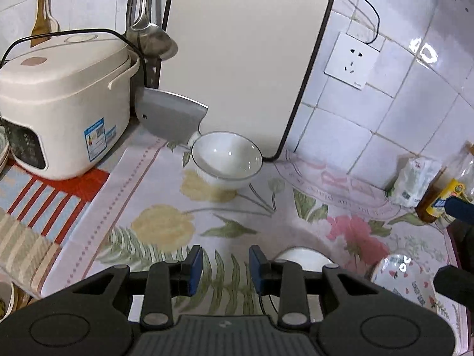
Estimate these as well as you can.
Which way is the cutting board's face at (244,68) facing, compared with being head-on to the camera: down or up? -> down
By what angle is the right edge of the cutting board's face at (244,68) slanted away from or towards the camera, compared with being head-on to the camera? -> towards by 7 degrees
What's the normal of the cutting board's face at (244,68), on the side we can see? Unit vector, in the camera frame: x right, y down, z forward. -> (-0.16, 0.57, -0.81)
